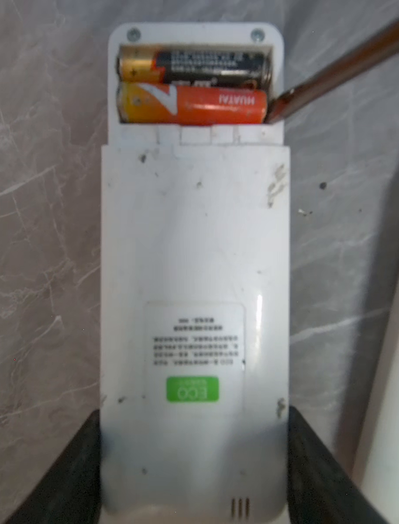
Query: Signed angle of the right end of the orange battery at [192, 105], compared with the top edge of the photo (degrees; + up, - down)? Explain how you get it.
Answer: Ends: right [267, 108]; left [117, 103]
Result: -2
